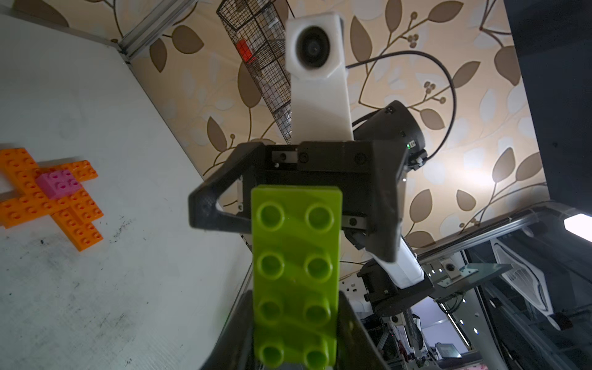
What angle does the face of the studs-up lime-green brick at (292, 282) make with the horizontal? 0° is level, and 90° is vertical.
80°
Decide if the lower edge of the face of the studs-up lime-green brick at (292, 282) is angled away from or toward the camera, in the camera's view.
away
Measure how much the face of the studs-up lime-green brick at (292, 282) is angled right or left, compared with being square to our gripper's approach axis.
2° left
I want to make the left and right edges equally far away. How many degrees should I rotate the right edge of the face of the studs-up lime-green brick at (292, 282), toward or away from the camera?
turn it 3° away from the camera
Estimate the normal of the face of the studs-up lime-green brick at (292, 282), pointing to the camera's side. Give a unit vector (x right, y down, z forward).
[-0.02, 0.12, -0.99]
